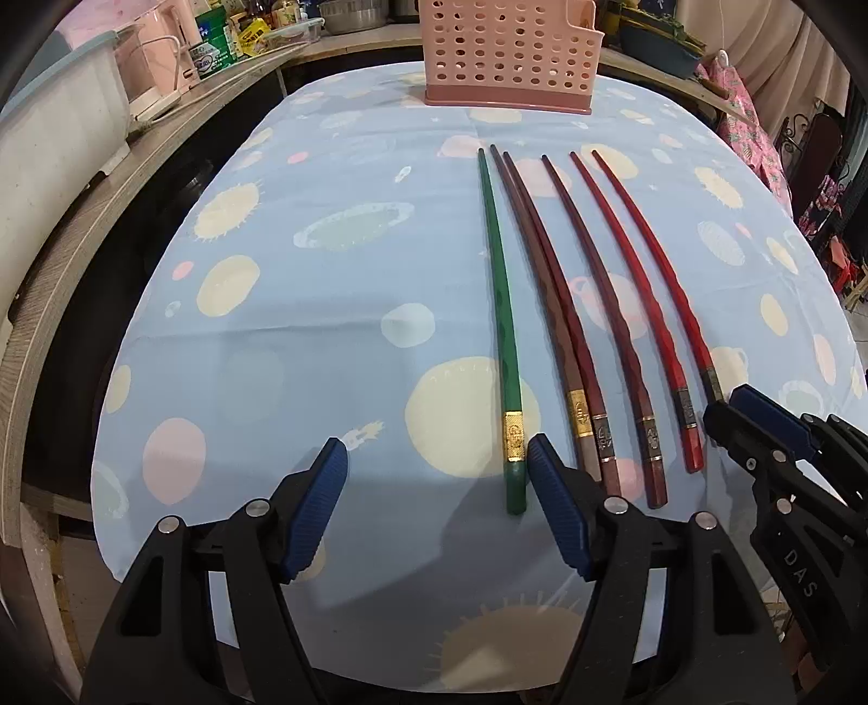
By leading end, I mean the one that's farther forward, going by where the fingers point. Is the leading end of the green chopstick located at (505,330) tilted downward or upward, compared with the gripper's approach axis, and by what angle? Up by 47 degrees
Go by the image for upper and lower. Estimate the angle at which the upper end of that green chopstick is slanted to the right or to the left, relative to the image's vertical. Left by 6 degrees
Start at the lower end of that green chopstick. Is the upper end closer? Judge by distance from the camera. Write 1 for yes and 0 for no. 0
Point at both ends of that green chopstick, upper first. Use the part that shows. (479,148) and (515,514)
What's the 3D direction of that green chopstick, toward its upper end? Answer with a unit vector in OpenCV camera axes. x=0.02, y=-0.89, z=0.46
